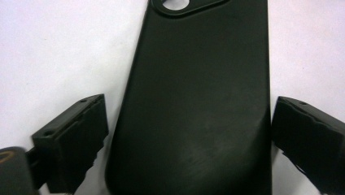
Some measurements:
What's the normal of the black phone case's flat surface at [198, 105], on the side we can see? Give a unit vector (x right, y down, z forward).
[0.00, -0.28, -0.96]
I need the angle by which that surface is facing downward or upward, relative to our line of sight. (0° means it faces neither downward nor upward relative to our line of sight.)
14° upward
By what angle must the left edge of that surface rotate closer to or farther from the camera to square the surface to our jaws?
0°
